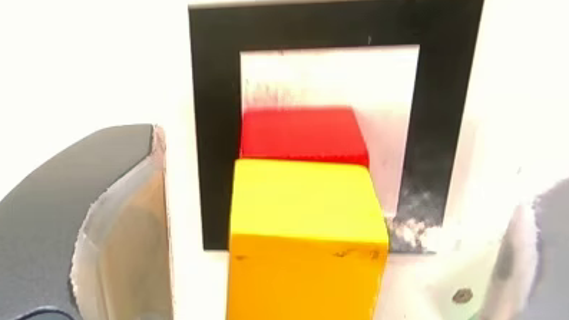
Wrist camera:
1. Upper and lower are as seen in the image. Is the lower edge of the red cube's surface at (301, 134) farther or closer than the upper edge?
Closer.
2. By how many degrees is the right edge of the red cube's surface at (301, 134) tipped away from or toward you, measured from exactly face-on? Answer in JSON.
{"direction": "away", "degrees": 4}
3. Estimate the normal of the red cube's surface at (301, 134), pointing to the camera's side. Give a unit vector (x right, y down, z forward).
x=0.02, y=-0.89, z=-0.46
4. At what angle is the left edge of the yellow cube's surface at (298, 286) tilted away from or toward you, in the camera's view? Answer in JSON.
{"direction": "toward", "degrees": 3}
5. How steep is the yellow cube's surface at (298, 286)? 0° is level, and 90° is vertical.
2 deg.
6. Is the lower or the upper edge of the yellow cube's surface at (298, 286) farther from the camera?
Lower.
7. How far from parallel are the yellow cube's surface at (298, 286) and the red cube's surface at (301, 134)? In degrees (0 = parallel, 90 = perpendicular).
87 deg.
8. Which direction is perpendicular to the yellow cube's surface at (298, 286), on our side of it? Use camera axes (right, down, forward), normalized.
x=0.03, y=0.42, z=-0.90
